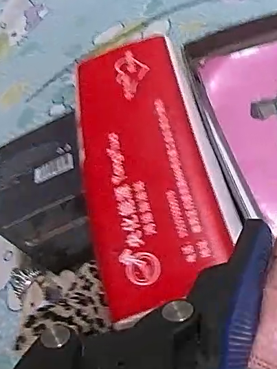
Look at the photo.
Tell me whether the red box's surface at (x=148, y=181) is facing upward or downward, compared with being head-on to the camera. Up.
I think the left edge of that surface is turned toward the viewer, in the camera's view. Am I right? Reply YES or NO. NO
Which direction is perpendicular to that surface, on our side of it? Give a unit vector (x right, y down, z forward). (-0.34, -0.47, -0.81)
